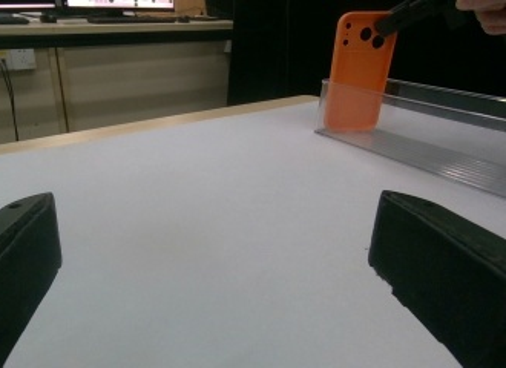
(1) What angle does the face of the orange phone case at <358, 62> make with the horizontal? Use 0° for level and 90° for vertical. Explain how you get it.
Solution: Normal (right, down, forward): [0.10, 0.38, -0.92]
Up: [0.11, -0.88, -0.46]
Result: 84°
